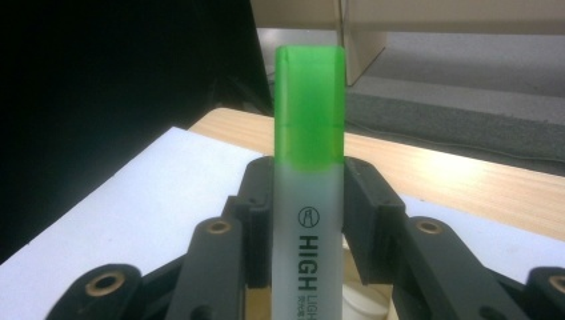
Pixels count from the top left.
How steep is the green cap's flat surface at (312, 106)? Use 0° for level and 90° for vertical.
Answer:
47 deg
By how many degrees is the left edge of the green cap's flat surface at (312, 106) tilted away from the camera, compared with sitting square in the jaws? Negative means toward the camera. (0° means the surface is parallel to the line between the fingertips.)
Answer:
3
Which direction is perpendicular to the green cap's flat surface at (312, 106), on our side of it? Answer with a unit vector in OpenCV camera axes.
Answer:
(-0.04, 0.03, -1.00)
